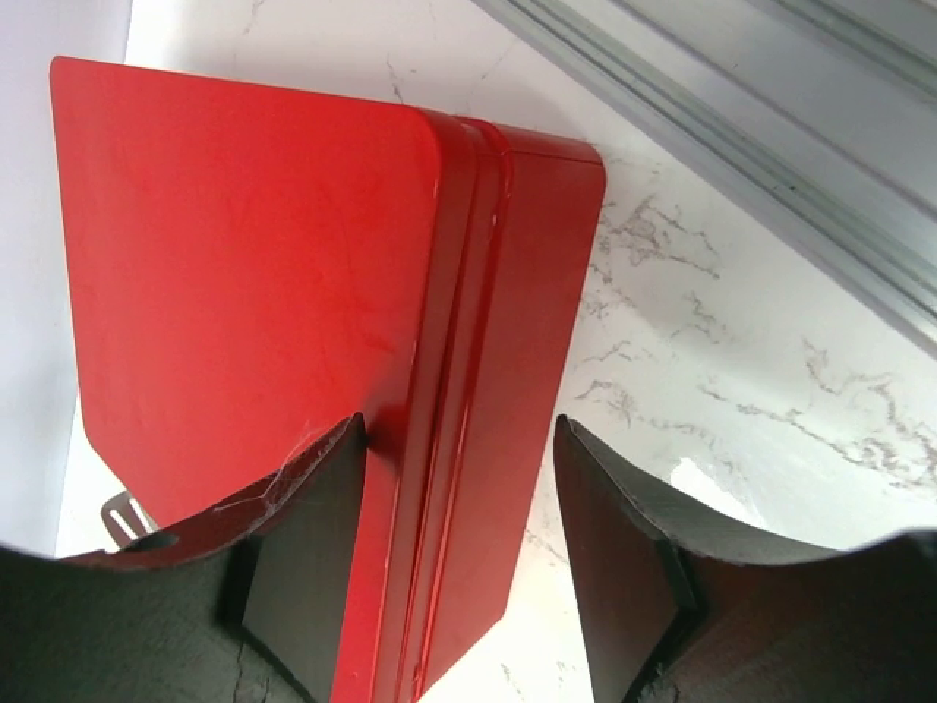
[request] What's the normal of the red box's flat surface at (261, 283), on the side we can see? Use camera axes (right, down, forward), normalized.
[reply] (-0.64, 0.19, -0.75)
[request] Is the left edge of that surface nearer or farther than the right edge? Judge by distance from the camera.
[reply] farther
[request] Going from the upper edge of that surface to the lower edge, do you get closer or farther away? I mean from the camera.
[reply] farther away
